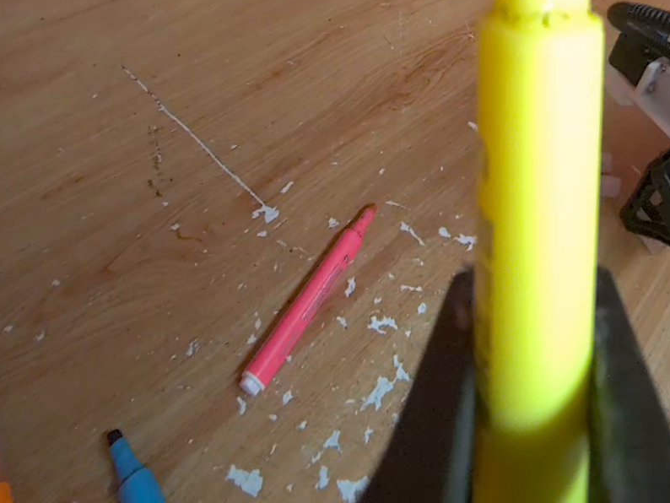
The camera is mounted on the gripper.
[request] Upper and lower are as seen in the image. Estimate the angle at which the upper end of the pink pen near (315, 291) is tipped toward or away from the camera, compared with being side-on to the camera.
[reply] away from the camera by 18 degrees
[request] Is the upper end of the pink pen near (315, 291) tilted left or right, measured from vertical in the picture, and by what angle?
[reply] right by 34 degrees
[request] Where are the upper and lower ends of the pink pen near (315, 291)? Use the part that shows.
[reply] (374, 205) and (246, 392)
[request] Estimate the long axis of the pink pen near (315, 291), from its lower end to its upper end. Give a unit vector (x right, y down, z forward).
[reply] (0.56, -0.75, 0.36)
